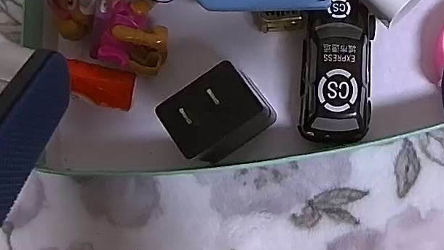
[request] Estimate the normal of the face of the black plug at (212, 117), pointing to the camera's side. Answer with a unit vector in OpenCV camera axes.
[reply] [-0.07, 0.03, -1.00]
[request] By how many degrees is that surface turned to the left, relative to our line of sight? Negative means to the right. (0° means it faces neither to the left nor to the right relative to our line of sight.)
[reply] 5
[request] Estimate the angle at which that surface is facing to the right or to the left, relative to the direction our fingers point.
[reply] 0 degrees
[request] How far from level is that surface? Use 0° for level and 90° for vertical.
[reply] 9 degrees
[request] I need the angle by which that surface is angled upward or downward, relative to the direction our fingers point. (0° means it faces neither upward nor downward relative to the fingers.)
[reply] up by 39 degrees
